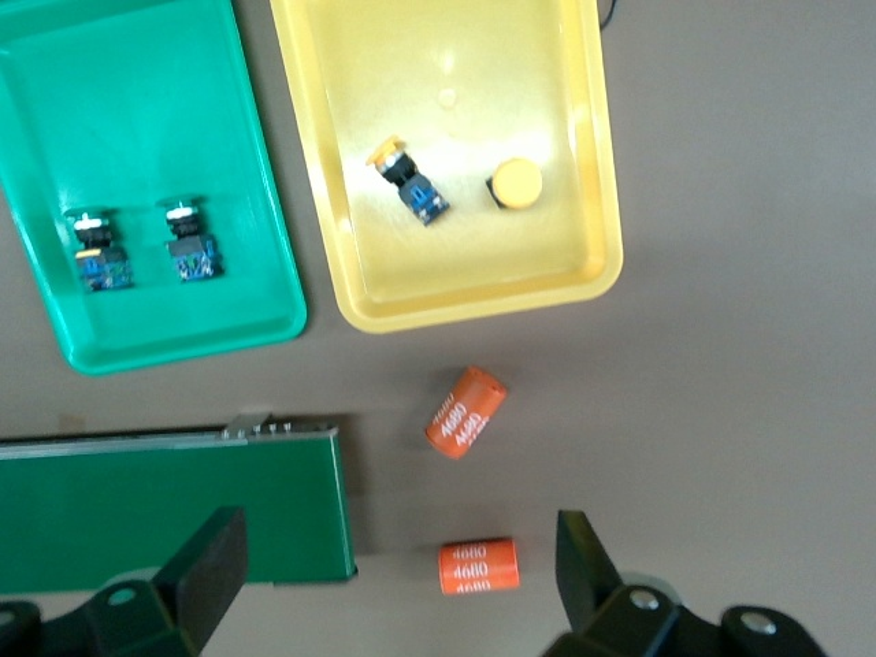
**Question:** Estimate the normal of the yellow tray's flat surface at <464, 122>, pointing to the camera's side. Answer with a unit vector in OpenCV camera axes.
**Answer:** x=-0.06, y=0.23, z=-0.97

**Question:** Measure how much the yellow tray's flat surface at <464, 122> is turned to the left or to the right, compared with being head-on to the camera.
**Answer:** 0°

